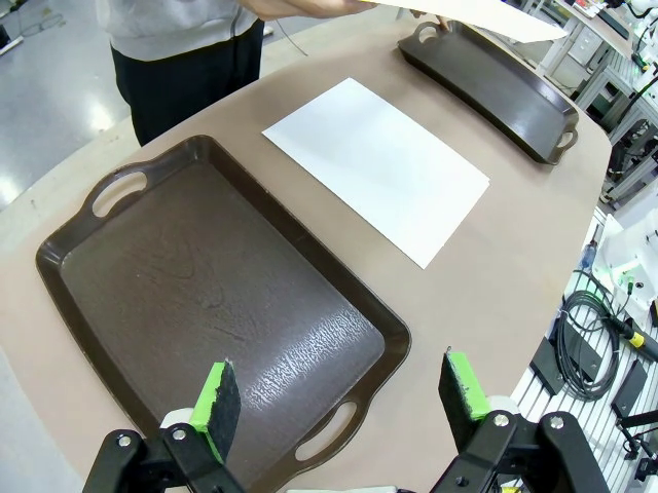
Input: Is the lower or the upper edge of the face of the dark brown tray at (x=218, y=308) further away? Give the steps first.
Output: Normal (right, down, forward): [0.17, -0.43, -0.89]
Result: the upper edge
